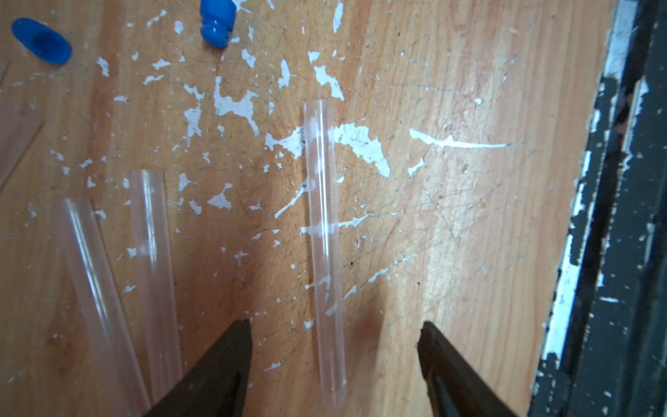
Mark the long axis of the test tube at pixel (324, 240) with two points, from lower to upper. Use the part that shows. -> (333, 409) and (317, 99)
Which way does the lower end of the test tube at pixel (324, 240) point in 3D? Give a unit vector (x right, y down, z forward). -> [0.05, 0.99, 0.09]
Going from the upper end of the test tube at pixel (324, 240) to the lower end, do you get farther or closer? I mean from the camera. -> Farther
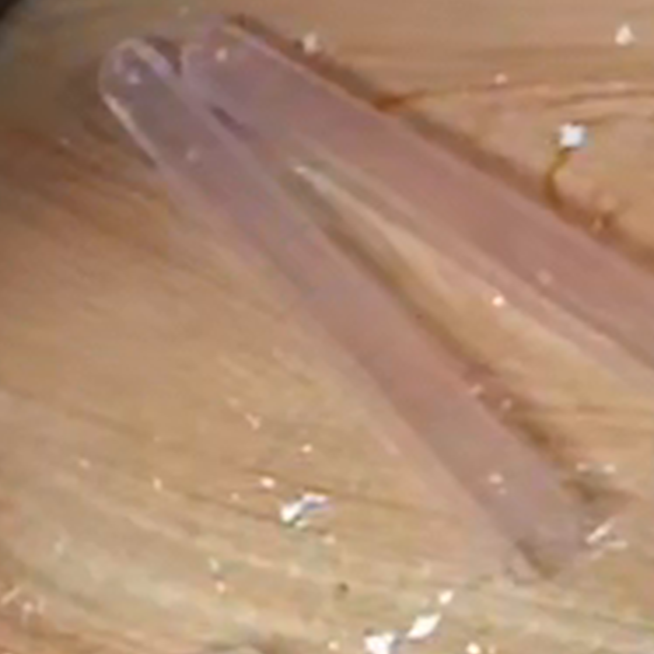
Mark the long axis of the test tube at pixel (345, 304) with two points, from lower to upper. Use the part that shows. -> (570, 552) and (113, 49)
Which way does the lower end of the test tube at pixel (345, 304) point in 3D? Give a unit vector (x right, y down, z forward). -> [0.54, 0.55, -0.64]
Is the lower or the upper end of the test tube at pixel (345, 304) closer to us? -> Lower
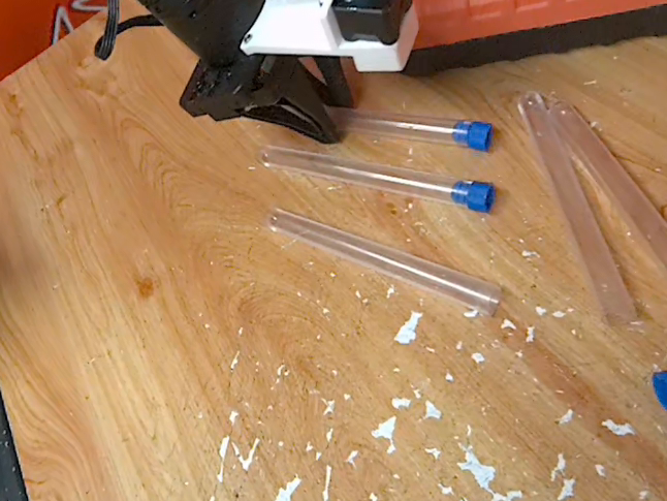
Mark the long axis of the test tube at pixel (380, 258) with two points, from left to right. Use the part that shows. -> (270, 217) and (500, 302)
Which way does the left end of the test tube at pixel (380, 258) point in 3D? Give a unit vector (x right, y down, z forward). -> [-0.79, -0.28, 0.54]
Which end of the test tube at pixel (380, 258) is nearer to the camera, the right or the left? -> Right
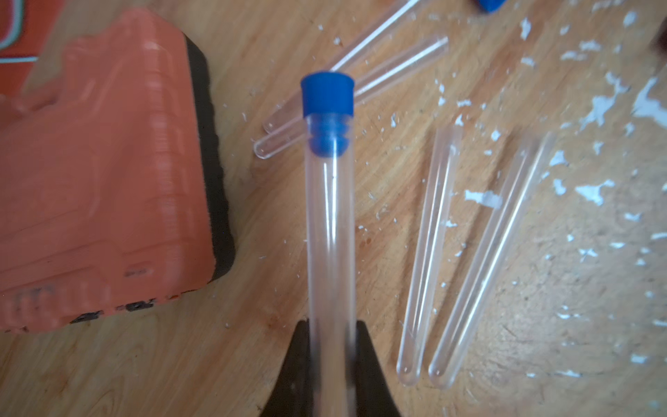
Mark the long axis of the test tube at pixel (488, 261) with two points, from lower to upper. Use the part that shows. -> (436, 386) and (540, 132)
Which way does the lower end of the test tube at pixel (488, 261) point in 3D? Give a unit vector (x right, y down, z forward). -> [-0.38, 0.92, 0.07]
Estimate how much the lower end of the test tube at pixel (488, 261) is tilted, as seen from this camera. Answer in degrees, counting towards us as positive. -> -1
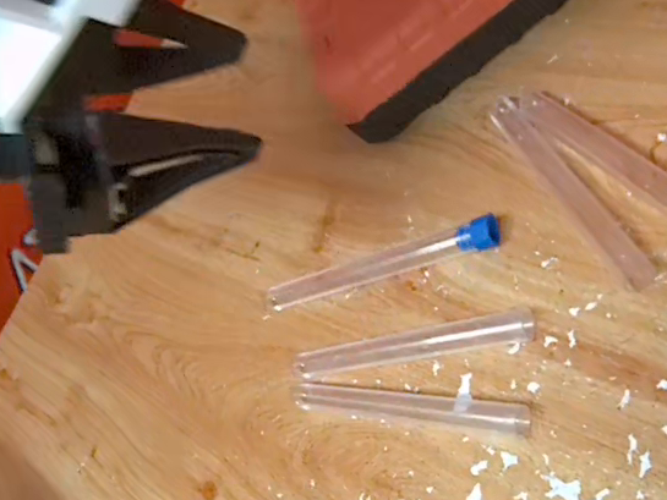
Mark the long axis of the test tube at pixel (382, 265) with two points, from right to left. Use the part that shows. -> (499, 229) and (267, 301)
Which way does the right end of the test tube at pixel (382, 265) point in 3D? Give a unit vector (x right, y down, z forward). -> [0.78, -0.24, -0.58]
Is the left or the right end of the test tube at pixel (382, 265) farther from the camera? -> Left
